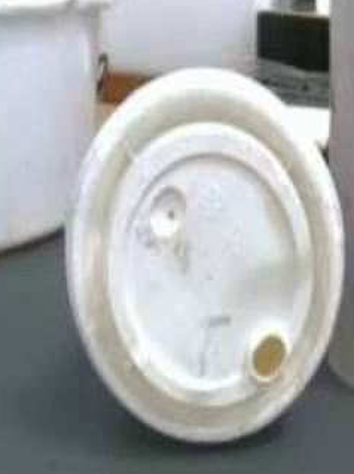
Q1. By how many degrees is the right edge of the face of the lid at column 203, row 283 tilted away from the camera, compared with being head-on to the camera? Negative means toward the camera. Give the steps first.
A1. Normal (right, down, forward): [0.03, 0.04, -1.00]
Result: 4

